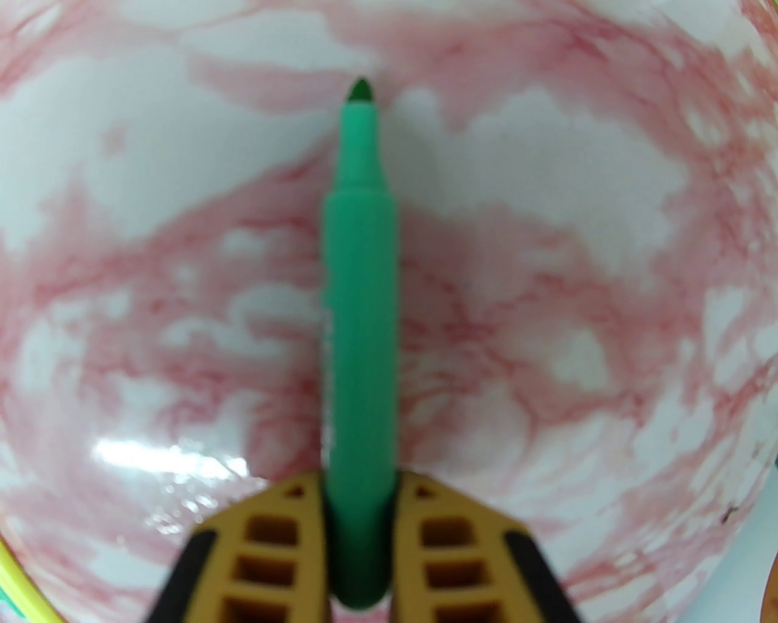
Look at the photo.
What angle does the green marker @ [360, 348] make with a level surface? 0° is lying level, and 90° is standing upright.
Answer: 12°
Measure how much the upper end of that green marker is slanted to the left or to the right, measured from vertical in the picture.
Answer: 0°
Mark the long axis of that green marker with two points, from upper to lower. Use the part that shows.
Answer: [361, 79] and [360, 609]
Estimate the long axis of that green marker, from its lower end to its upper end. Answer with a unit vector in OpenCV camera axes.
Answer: [0.00, -1.00, 0.00]
